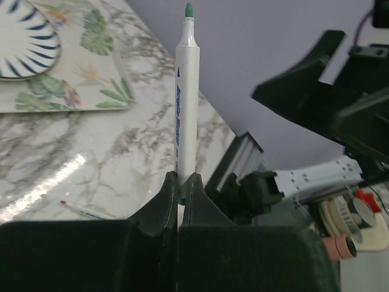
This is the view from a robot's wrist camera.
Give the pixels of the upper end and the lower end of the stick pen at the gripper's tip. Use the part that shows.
(189, 3) and (185, 186)
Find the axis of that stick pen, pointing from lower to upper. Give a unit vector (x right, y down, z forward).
x=0.03, y=-0.96, z=-0.29
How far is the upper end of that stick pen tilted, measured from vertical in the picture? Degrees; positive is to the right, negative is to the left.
1
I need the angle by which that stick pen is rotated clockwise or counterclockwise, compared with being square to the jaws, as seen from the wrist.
2 degrees clockwise
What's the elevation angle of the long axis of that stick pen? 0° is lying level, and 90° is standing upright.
37 degrees
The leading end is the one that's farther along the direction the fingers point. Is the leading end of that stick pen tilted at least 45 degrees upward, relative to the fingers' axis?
yes
